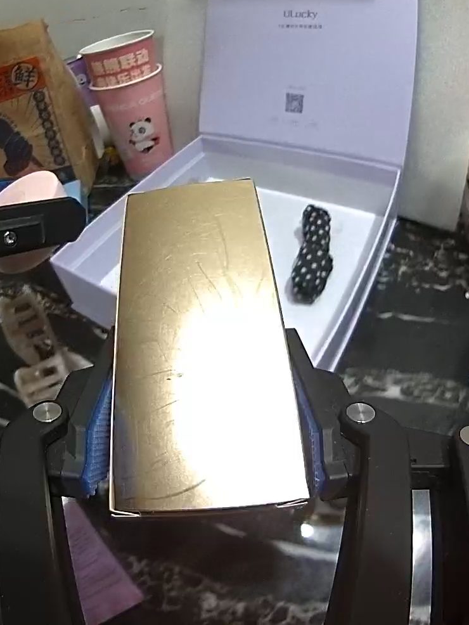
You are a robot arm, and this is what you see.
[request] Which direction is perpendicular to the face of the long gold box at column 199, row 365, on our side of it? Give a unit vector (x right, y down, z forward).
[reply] (-0.07, -0.48, -0.88)
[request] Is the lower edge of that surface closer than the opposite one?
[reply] Yes.
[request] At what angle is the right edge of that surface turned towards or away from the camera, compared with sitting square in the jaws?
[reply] 8 degrees towards.
